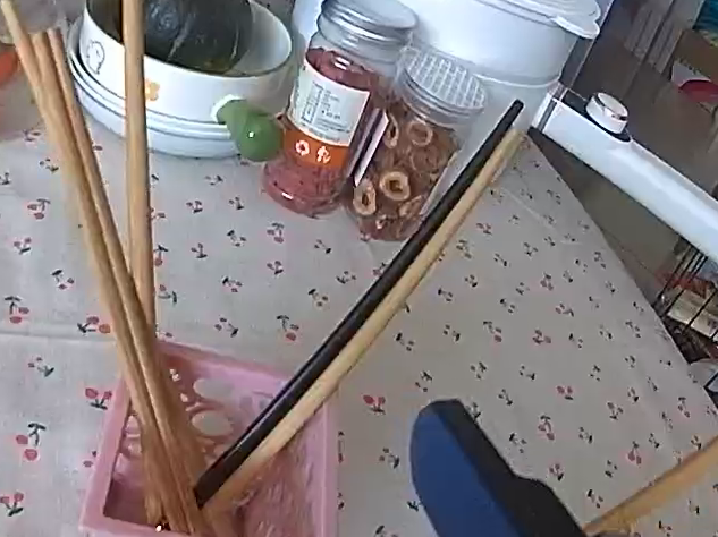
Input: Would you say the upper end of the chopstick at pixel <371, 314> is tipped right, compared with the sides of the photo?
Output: yep
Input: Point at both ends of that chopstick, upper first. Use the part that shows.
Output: <526, 106> and <197, 509>
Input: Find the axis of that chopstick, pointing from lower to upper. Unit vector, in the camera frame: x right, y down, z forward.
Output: (0.63, -0.78, 0.02)
